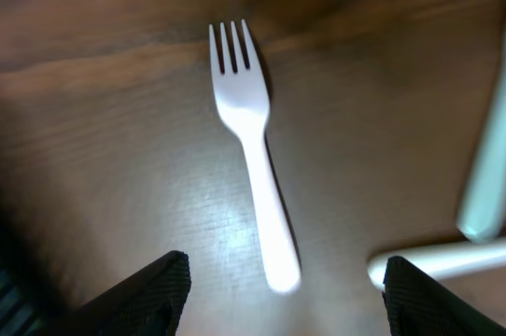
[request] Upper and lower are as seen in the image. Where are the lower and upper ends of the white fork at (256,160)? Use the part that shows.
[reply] (287,293) and (224,22)
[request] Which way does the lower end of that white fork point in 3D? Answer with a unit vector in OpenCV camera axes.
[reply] [0.22, 0.91, 0.37]
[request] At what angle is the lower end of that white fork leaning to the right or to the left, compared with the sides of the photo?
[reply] right by 13 degrees
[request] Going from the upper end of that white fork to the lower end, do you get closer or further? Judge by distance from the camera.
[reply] further
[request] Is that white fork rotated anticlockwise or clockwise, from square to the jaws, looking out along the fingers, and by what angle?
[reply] anticlockwise by 10 degrees
